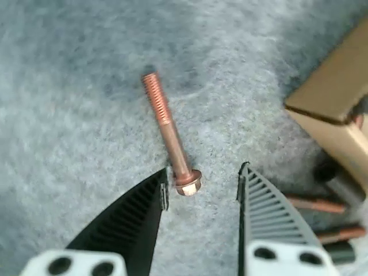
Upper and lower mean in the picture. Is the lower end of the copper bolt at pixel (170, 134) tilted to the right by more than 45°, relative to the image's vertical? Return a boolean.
False
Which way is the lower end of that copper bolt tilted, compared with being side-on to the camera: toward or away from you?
Away from me
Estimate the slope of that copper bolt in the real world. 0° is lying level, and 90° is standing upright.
1°
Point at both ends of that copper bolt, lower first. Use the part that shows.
(192, 194) and (147, 73)
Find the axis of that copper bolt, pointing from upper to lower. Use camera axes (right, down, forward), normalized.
[0.32, 0.91, 0.26]
